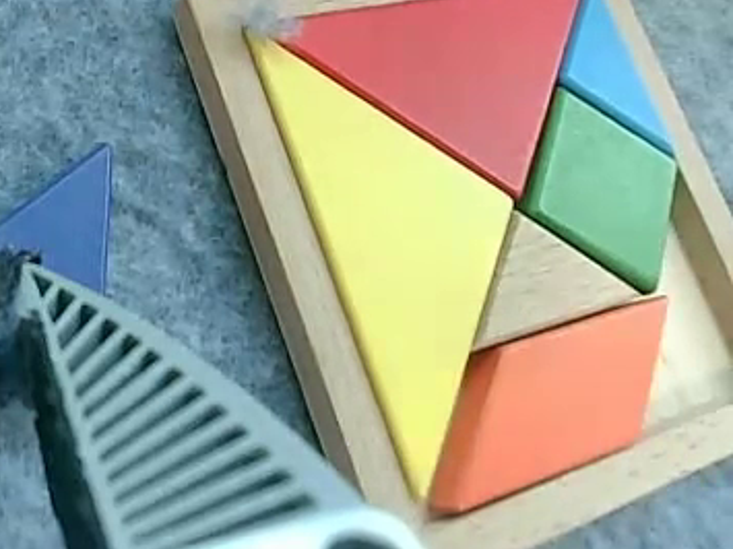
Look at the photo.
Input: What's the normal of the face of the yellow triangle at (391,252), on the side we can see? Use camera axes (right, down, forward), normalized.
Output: [0.53, -0.19, -0.82]
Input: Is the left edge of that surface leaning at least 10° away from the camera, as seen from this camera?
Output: no
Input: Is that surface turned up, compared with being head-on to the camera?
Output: yes
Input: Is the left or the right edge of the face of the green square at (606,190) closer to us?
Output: left
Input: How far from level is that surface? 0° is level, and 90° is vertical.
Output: 1°
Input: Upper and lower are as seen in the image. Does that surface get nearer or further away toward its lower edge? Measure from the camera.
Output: nearer
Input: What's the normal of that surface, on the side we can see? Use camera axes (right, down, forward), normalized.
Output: [0.56, -0.20, -0.80]
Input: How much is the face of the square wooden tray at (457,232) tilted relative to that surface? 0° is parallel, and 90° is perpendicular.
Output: 3°
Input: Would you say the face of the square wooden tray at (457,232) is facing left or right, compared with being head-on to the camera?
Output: right
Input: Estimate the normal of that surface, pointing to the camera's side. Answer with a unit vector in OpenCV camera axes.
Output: [0.53, -0.18, -0.83]
